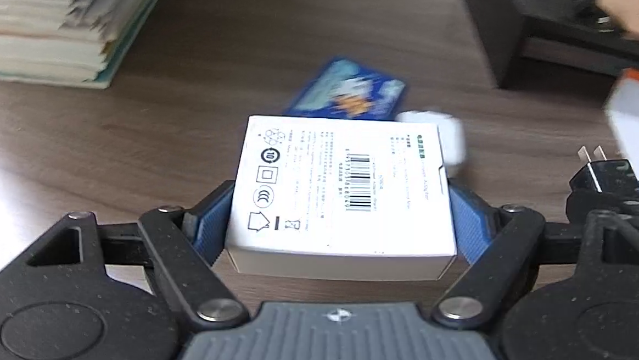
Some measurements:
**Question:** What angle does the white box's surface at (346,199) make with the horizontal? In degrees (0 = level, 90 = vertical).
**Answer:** 6 deg

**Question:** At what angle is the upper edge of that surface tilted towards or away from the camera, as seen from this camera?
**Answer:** 29 deg away

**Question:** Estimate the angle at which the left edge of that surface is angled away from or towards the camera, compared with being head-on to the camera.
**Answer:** 4 deg towards

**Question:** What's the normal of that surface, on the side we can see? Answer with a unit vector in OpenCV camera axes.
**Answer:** (0.01, -0.53, -0.85)

